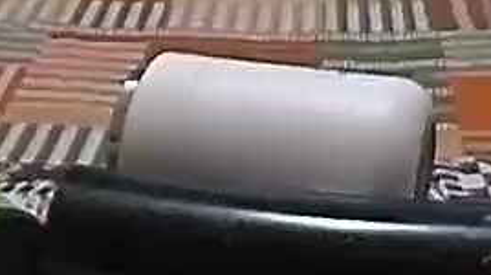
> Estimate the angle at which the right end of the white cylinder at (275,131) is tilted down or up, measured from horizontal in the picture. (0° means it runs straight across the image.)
down by 7 deg
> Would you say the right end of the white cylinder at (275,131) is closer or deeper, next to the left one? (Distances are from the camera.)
closer
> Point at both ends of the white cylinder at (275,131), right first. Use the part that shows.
(434,148) and (115,107)
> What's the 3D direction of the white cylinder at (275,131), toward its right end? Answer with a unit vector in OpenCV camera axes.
[0.95, 0.15, -0.26]
